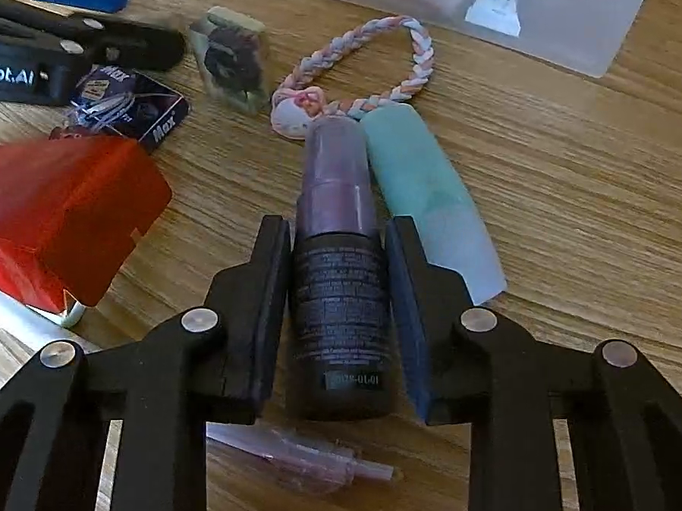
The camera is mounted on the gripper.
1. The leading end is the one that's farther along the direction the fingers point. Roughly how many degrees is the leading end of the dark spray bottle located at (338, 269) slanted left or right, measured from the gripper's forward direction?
0°
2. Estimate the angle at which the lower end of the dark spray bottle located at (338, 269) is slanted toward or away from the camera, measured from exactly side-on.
Toward by 33°
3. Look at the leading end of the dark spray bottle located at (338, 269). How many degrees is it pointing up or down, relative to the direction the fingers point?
Up by 27°
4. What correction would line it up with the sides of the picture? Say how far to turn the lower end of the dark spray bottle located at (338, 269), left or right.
Turn it left by 1°
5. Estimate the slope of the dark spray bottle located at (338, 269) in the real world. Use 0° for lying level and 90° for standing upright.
8°
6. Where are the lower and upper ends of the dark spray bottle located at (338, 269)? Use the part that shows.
(341, 420) and (336, 115)
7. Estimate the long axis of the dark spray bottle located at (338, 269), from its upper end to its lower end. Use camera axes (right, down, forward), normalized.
x=0.02, y=0.85, z=-0.52
